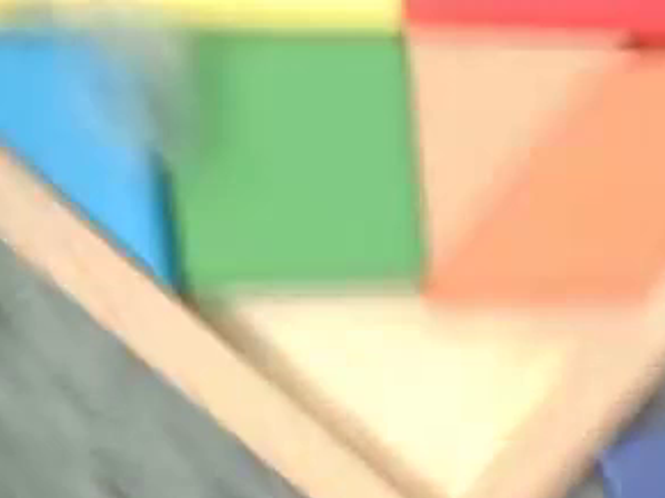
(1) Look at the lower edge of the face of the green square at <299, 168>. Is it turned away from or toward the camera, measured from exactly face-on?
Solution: toward
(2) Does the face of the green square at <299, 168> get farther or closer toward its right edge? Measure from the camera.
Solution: closer
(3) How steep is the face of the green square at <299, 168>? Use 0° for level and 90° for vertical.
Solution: 3 degrees
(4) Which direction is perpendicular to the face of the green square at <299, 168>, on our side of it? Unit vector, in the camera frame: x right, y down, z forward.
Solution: x=-0.14, y=-0.15, z=-0.98
